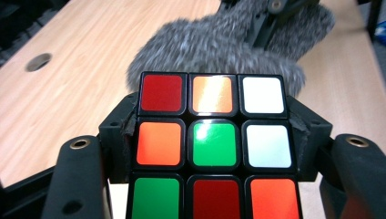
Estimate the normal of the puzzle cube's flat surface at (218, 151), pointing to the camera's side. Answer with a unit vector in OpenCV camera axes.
(0.00, -0.39, -0.92)

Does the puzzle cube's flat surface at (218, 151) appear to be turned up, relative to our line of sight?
Yes

